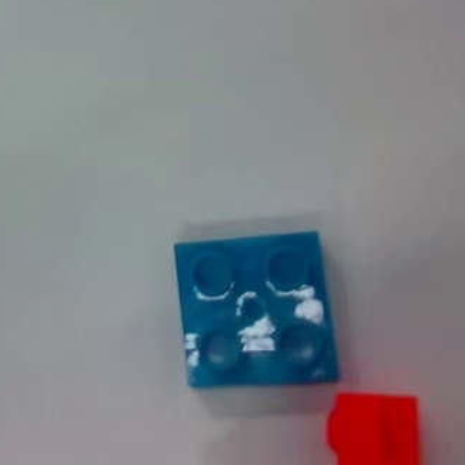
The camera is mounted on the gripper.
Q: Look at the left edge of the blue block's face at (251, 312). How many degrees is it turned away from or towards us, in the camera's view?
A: 2° away from us
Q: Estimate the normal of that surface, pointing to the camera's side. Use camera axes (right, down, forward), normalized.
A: x=-0.05, y=-0.16, z=-0.99
